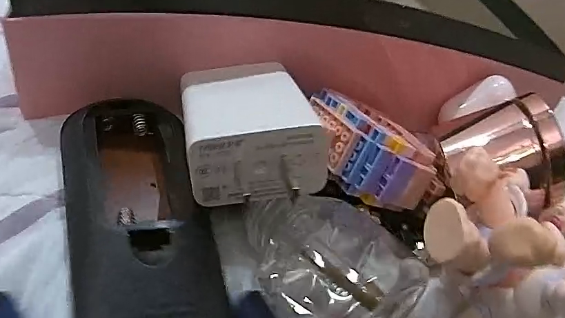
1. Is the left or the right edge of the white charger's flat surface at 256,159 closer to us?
left
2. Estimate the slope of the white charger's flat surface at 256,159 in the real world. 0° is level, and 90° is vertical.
71 degrees
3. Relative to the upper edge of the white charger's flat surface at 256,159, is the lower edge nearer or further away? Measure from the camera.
further away
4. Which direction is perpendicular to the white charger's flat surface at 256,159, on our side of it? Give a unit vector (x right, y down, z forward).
x=0.29, y=0.47, z=-0.83
